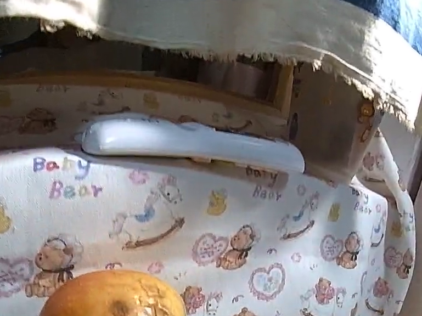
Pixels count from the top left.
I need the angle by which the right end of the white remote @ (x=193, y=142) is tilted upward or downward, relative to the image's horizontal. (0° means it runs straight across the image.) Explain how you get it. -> Ends: right (x=305, y=165); left (x=79, y=136)
Result: 7° down
